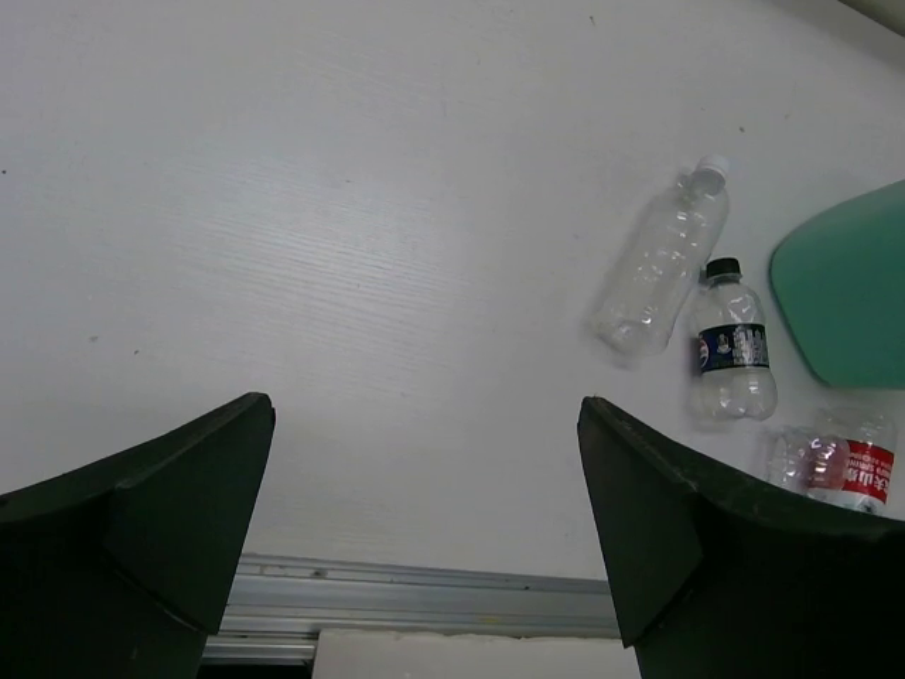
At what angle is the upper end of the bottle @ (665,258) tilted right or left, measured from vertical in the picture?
right by 27°
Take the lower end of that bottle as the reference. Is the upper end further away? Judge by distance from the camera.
yes
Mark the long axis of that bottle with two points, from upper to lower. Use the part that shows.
(718,156) and (617,351)
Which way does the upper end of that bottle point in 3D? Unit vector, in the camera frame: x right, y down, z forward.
(0.50, -0.84, 0.21)
